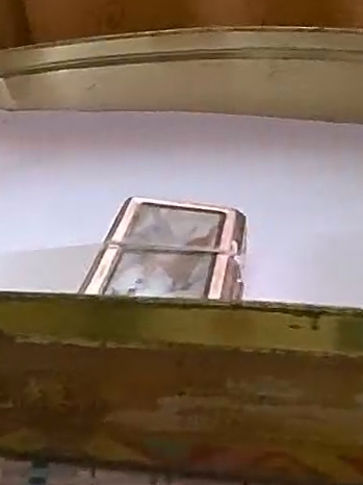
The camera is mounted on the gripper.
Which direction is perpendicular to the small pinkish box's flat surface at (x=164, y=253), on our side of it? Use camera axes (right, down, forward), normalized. (0.00, -0.86, -0.51)
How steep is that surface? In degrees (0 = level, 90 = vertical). 2°
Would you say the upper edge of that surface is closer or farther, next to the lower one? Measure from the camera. farther
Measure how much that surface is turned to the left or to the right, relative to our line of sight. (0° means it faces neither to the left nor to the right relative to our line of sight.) to the left by 2°
